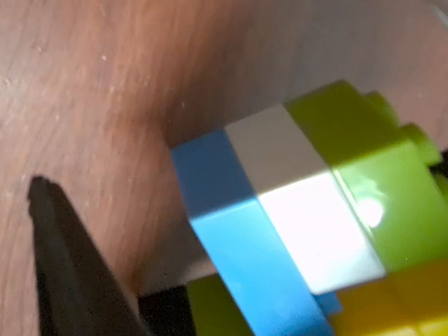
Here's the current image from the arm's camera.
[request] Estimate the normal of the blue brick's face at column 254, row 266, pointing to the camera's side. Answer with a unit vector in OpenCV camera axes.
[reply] [0.25, 0.57, -0.78]
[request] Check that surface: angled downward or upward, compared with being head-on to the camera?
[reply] Down
